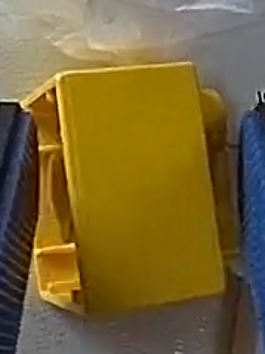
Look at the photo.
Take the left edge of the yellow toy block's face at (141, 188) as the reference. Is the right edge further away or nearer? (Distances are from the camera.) further away
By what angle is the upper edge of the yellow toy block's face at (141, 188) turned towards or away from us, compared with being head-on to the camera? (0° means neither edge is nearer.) towards us by 1°
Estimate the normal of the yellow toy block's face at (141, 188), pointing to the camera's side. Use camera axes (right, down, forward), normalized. [0.22, 0.01, -0.97]
